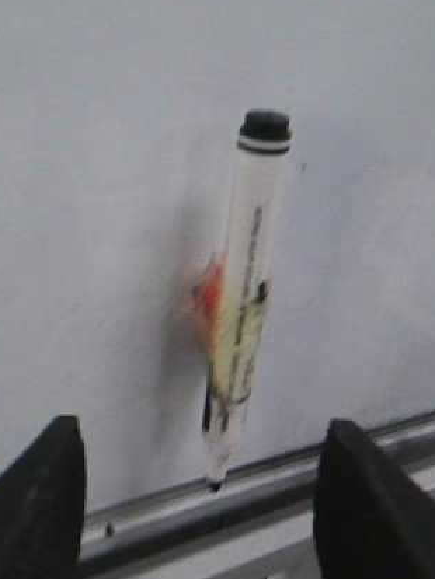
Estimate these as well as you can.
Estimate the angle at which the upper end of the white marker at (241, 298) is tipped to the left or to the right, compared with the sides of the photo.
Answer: To the right by 8 deg.
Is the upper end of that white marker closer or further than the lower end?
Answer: Closer.
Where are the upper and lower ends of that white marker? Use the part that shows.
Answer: (267, 110) and (215, 490)
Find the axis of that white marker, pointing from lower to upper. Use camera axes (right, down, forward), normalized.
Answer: (0.10, -0.88, -0.46)
